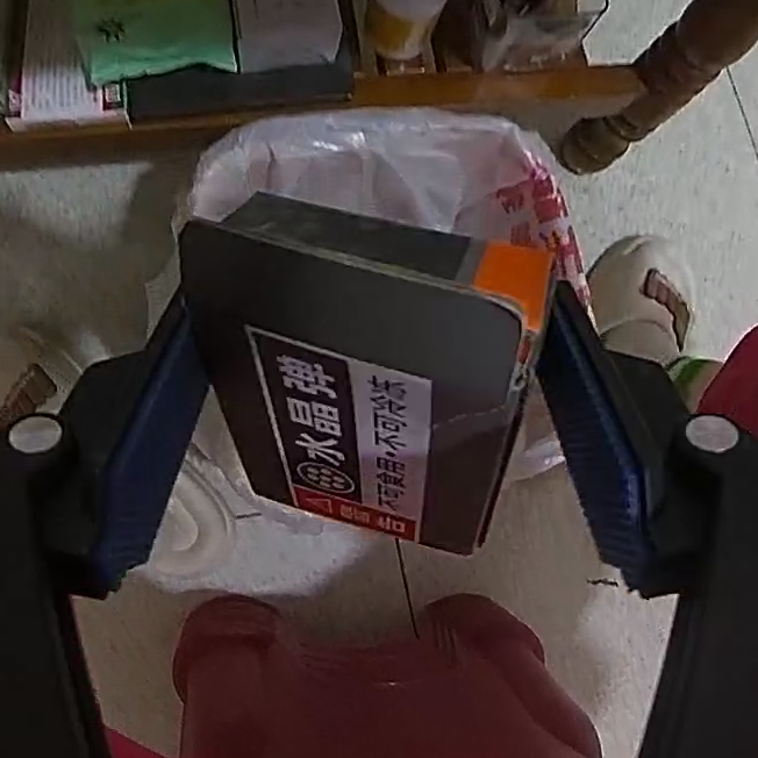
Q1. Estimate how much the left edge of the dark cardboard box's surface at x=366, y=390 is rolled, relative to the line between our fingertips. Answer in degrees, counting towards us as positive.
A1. -17

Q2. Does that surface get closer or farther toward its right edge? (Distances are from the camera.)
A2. Closer

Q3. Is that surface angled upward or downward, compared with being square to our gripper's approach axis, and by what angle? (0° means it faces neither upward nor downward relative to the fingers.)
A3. Downward by 13 degrees

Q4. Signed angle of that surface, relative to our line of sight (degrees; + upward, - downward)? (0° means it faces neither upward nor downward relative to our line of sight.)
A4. -51

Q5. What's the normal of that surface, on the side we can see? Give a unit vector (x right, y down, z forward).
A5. (-0.28, 0.73, -0.62)

